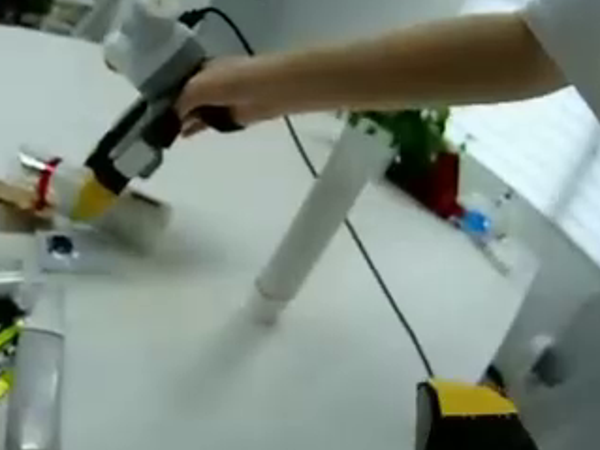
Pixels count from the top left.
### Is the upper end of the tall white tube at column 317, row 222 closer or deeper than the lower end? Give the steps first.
Ends: upper column 374, row 124; lower column 255, row 316
Axis, lower to upper (right, down, forward): x=0.50, y=-0.80, z=-0.33
Result: closer

